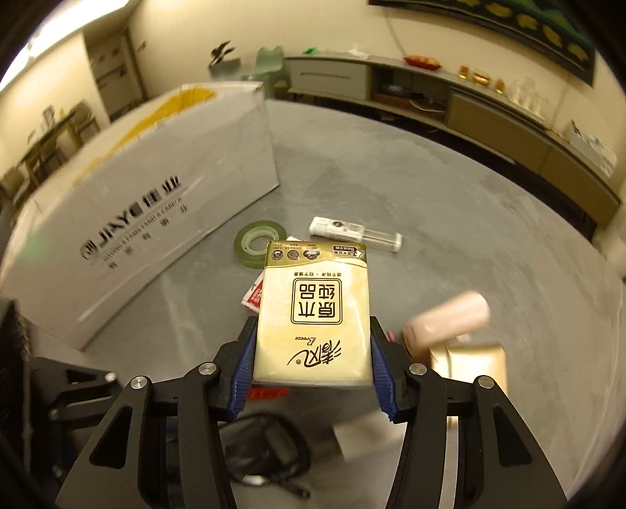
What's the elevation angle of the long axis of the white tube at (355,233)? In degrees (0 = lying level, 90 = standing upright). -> 3°.
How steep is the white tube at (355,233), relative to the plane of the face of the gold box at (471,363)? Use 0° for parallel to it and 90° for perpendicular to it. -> 4°.
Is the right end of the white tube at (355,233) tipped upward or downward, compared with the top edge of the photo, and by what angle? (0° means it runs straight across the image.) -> Downward by 13°.
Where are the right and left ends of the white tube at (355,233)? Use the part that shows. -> (401,244) and (309,224)
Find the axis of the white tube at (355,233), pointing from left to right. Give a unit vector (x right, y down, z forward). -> [0.96, 0.22, -0.15]
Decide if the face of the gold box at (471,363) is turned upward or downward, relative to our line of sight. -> Upward.
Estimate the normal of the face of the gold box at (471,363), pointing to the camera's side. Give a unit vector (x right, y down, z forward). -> [-0.06, -0.61, -0.79]
